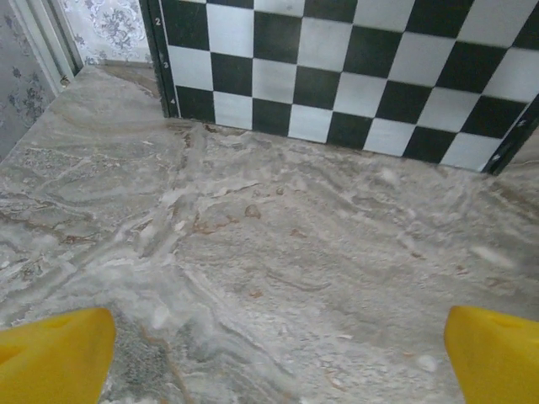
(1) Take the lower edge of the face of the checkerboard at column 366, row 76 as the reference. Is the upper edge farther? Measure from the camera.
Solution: no
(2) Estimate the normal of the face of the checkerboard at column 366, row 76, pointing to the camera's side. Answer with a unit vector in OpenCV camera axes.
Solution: [-0.20, 0.75, -0.63]
